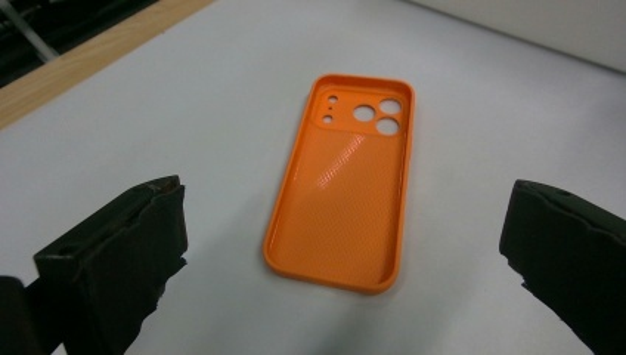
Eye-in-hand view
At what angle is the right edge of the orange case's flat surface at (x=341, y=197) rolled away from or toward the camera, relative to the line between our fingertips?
Toward by 4°.

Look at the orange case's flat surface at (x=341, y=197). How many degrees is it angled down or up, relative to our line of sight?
Up by 28°.

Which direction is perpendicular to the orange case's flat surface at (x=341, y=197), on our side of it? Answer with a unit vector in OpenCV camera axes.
(-0.07, -0.53, -0.85)

